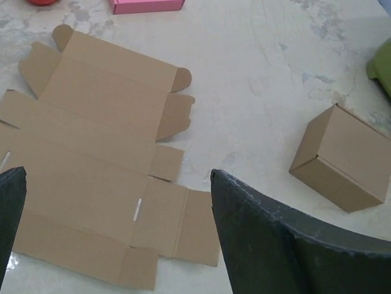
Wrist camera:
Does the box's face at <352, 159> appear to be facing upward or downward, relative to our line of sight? up
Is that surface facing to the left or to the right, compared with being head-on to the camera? right
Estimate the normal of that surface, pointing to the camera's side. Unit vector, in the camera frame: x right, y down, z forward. (0.35, -0.39, -0.85)
